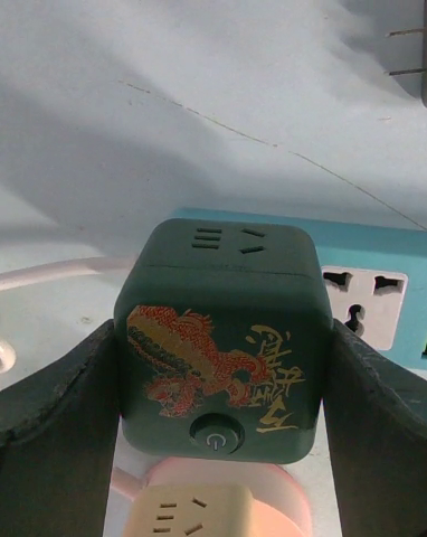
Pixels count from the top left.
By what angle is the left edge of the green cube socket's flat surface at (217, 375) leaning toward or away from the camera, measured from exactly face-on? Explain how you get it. Normal (right, down, forward): (-0.08, 0.43, -0.90)
Result: away by 5 deg
